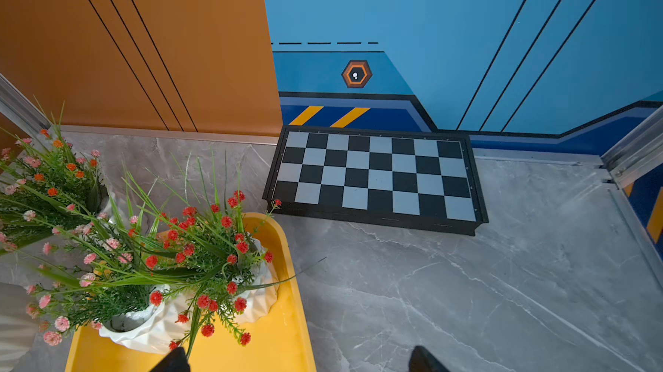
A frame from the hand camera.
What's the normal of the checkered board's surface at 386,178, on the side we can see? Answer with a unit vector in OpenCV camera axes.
[0.02, -0.62, -0.79]
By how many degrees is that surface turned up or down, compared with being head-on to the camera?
Up by 40°.
